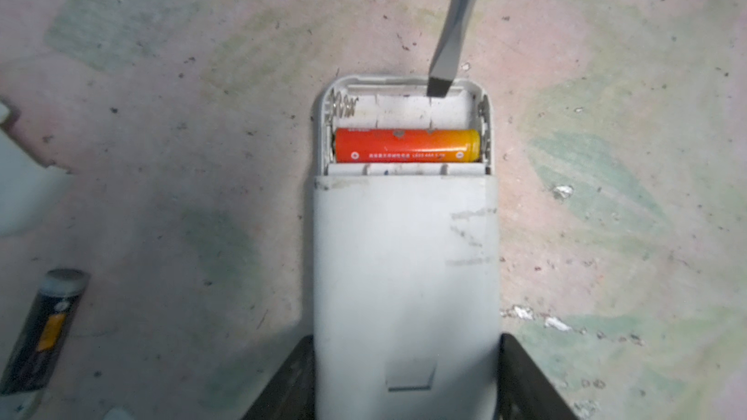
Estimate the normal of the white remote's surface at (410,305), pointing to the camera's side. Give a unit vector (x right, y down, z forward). (-0.01, 0.09, -1.00)
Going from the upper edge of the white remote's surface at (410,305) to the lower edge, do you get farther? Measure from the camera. yes
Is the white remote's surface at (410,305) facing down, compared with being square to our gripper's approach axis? no
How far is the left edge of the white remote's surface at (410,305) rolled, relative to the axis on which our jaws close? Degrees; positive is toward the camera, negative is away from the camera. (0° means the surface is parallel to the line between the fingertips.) 4
